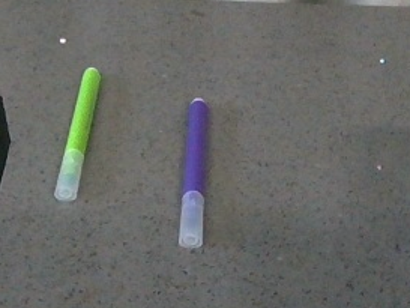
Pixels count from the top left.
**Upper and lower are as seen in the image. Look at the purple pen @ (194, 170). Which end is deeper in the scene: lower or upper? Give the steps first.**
Ends: upper (199, 98); lower (189, 247)
Axis, lower to upper (right, down, forward): x=0.04, y=-0.73, z=0.68
Result: Upper.

